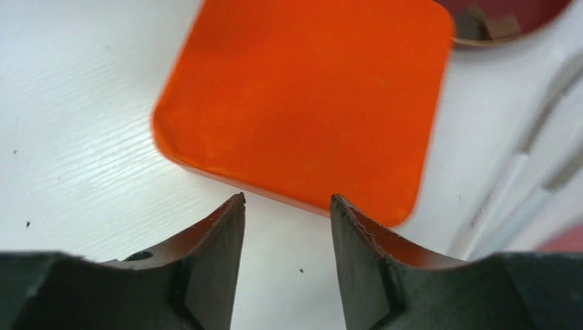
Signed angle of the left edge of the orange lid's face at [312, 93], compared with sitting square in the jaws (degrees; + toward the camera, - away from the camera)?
8
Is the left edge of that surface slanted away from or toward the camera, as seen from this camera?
toward the camera
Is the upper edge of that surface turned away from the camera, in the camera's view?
yes
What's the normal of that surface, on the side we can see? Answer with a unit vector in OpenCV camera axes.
x=0.15, y=-0.16, z=-0.98
